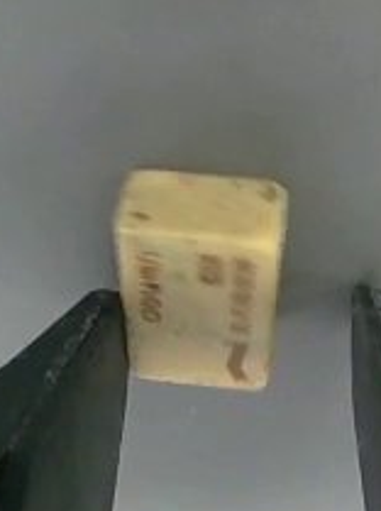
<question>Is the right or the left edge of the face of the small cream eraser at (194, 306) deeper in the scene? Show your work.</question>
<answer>Normal (right, down, forward): x=-0.16, y=0.69, z=-0.70
Result: left</answer>
